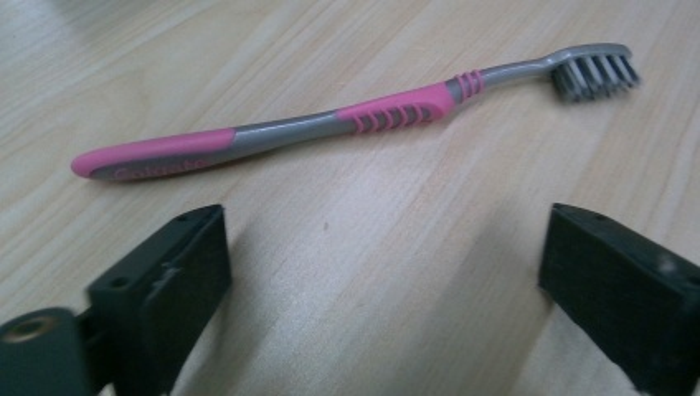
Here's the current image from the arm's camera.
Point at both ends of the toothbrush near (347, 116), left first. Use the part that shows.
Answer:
(76, 181) and (639, 48)
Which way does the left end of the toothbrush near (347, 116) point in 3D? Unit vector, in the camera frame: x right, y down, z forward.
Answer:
x=-0.96, y=0.25, z=-0.13
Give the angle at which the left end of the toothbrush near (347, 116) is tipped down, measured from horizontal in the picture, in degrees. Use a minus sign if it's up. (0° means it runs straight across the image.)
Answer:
13
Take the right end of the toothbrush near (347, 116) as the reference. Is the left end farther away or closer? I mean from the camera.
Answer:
closer
